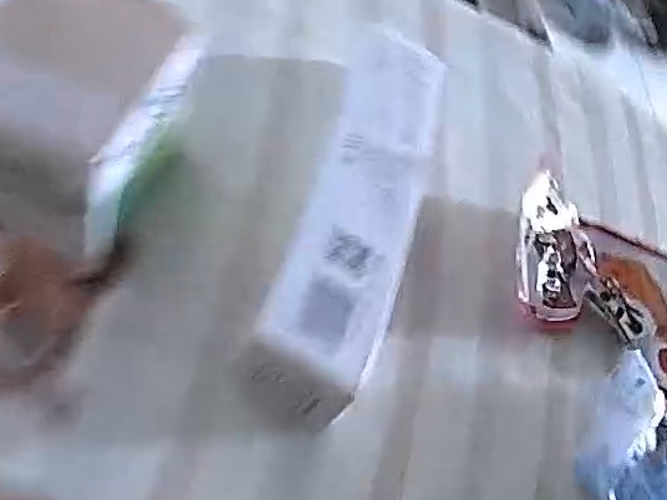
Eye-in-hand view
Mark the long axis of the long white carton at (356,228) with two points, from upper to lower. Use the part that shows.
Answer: (403,35) and (288,416)
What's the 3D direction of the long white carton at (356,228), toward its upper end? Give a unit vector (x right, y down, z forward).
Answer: x=0.30, y=-0.74, z=0.60
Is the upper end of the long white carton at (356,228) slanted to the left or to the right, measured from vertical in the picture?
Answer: to the right
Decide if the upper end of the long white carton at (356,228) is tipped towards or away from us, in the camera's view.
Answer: away from us
